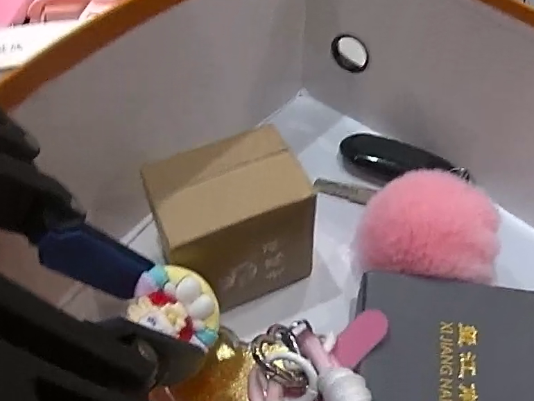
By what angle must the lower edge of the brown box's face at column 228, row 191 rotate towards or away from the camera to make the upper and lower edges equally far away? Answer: Turn it 39° away from the camera.
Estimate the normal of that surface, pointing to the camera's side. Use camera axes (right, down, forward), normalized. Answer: x=-0.04, y=-0.61, z=-0.79
